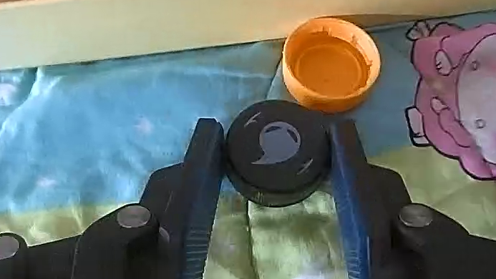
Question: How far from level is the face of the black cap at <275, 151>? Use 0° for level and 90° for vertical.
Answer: 4°.

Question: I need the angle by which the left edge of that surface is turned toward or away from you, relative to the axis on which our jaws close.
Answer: 0°.

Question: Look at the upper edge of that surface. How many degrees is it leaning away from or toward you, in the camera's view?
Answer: 22° away from me.

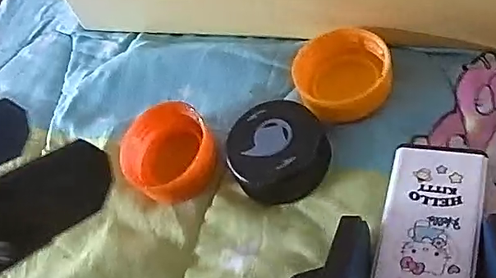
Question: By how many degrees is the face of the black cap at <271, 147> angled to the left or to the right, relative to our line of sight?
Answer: 21° to the left.

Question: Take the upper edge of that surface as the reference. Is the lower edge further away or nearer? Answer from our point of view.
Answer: Nearer.

